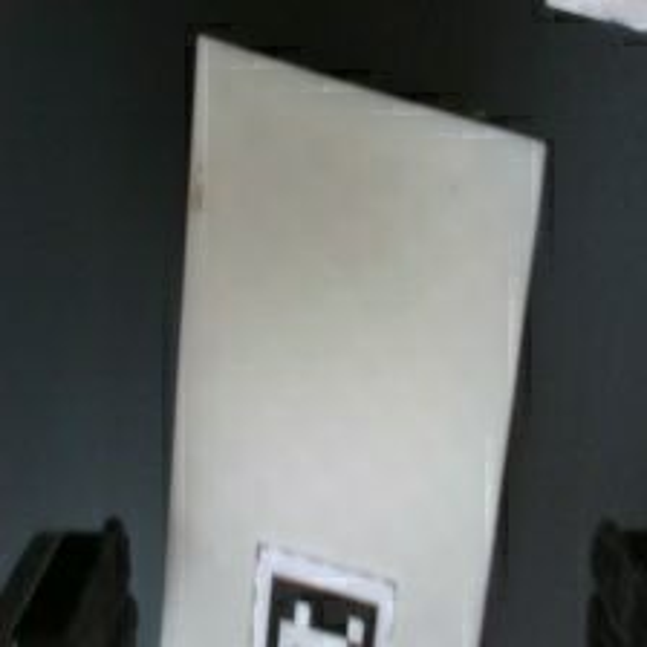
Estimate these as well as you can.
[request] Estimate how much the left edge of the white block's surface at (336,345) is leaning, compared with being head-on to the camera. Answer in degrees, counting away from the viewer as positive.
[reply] 0
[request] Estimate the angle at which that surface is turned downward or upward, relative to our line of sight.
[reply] Down by 11°
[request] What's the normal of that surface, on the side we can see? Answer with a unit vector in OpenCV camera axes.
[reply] [-0.03, 0.17, -0.99]
